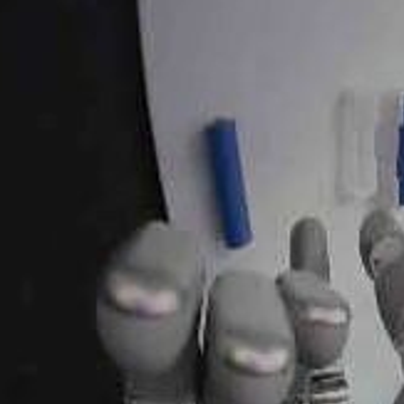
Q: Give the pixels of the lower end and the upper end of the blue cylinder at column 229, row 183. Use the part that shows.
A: column 239, row 247 and column 220, row 119
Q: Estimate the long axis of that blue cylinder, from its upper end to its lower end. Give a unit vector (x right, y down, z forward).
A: (0.23, 0.94, 0.26)
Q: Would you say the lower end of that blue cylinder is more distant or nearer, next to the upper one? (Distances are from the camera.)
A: More distant.
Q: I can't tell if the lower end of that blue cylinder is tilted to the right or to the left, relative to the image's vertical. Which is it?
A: Right.
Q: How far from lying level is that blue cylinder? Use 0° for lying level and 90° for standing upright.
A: 1°.
